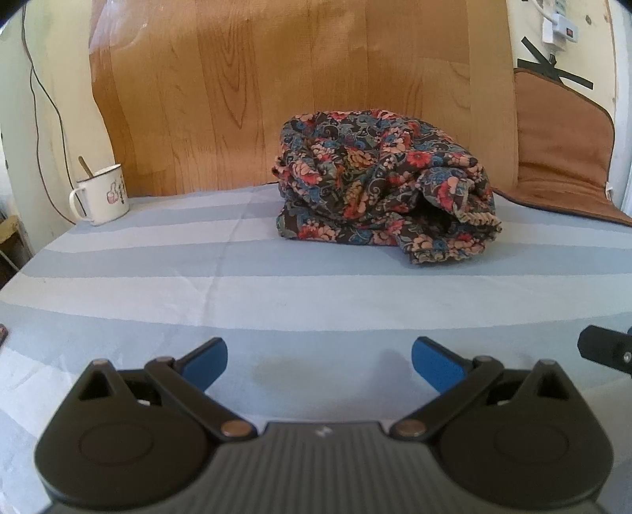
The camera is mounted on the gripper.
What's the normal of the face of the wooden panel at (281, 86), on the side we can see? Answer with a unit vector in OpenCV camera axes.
[-0.02, 0.57, -0.82]

